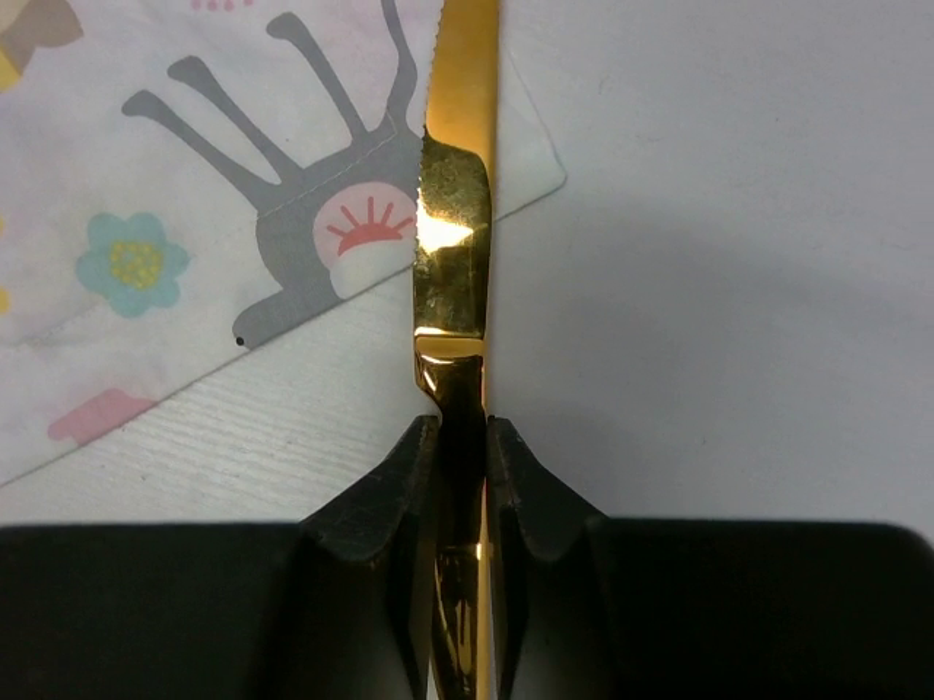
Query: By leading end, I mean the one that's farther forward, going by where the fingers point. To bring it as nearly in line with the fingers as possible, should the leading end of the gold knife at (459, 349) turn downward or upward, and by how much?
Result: Turn it downward by 44°.
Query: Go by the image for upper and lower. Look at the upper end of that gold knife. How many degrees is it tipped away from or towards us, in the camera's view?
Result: Towards us by 5°.
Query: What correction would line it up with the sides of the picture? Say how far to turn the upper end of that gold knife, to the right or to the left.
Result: Turn it to the right by 1°.
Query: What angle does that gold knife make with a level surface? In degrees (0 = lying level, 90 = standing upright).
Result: 5°.
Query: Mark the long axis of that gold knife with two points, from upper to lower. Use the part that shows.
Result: (456, 0) and (463, 699)
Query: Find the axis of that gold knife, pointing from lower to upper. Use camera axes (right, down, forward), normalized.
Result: [-0.01, -1.00, -0.06]
